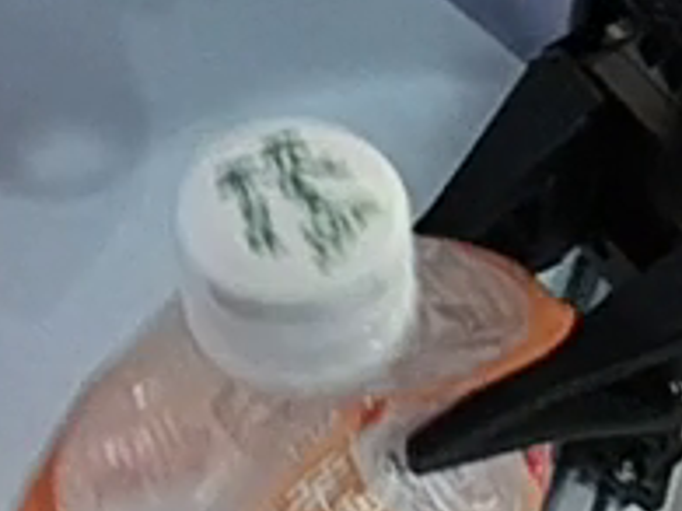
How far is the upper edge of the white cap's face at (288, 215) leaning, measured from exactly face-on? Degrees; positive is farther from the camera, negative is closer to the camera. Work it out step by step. Normal (right, down, forward): x=-0.04, y=-0.43, z=-0.90
Result: 28
